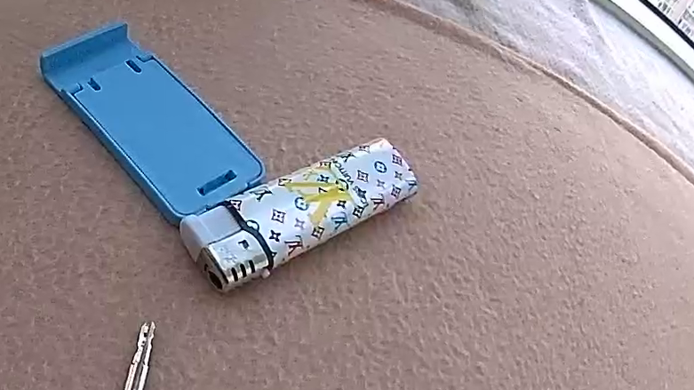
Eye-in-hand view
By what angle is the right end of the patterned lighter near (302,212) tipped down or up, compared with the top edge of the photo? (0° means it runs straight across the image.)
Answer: up by 27 degrees
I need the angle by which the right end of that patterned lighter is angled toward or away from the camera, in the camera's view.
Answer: away by 36 degrees
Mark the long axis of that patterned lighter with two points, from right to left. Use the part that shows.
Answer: (407,157) and (195,267)
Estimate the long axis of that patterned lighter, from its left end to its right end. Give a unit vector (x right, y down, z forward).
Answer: [0.69, -0.36, 0.63]
